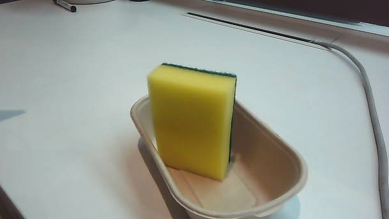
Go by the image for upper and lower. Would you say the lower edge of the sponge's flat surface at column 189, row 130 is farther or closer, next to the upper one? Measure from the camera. farther
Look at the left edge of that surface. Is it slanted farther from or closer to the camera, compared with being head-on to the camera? farther
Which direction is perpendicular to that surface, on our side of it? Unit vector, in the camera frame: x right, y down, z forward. x=-0.35, y=0.56, z=-0.75
